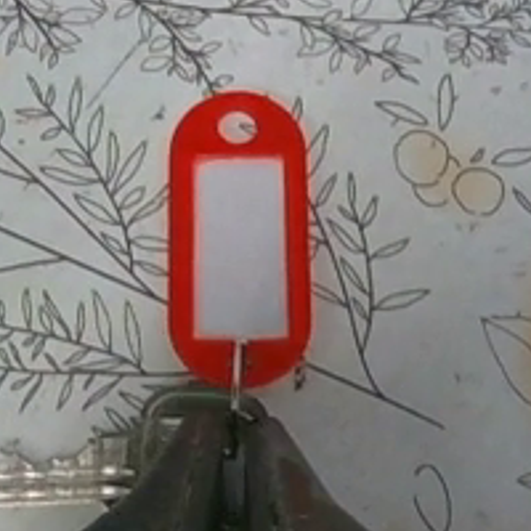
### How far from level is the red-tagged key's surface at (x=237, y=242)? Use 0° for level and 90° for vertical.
0 deg

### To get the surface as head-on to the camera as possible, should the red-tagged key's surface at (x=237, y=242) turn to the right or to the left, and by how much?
turn it to the right by 1 deg

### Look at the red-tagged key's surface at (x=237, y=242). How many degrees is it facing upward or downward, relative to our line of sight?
upward by 18 deg

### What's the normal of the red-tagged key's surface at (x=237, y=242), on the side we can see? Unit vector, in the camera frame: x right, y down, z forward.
(0.00, -0.29, -0.96)

